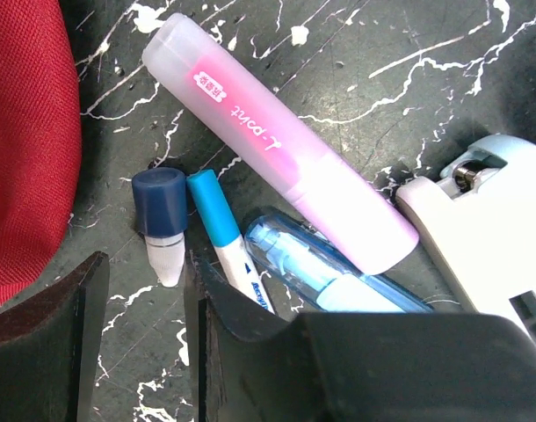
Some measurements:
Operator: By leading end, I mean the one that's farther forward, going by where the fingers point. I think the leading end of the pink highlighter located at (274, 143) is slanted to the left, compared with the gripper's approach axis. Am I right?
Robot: Yes
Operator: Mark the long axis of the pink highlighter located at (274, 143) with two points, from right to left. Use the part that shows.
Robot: (399, 261) and (156, 32)
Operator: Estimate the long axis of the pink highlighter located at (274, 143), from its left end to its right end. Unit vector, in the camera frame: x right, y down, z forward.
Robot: [0.70, 0.69, 0.18]
